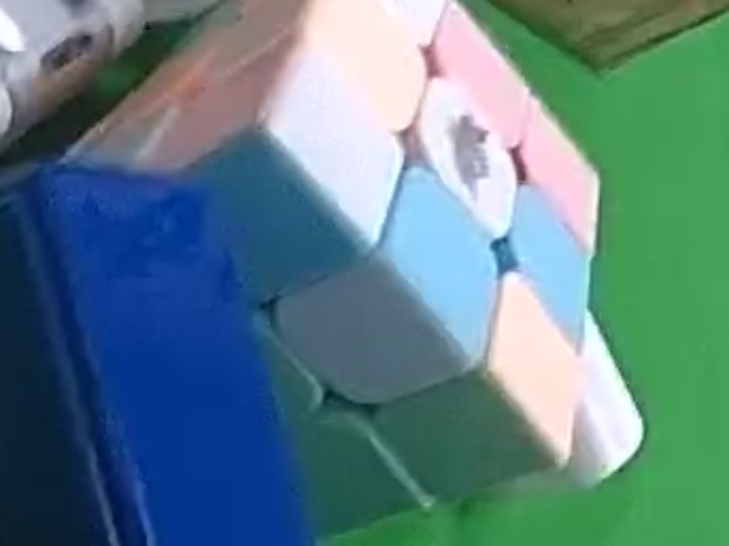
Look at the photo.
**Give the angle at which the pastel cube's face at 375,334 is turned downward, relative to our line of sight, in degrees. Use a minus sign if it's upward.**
42

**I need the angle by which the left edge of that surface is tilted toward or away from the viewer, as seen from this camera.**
2° away

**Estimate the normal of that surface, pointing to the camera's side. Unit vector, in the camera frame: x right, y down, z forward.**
x=-0.03, y=0.63, z=-0.77

